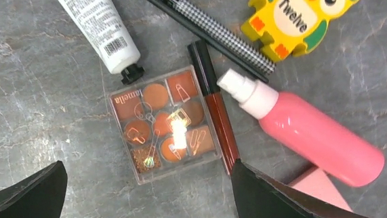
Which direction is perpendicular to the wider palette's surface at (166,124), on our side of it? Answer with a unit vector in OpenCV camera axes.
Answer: [0.21, 0.04, -0.98]
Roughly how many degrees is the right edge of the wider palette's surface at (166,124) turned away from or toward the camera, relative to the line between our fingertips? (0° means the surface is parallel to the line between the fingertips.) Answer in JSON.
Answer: {"direction": "away", "degrees": 4}
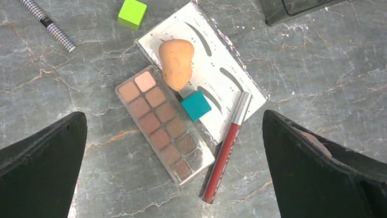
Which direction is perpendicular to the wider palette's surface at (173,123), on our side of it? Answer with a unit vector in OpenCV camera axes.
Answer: [0.23, -0.03, -0.97]
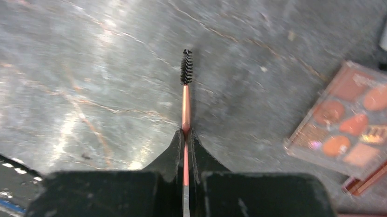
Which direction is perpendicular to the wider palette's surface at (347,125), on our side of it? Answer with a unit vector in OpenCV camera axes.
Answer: [-0.10, 0.49, -0.87]
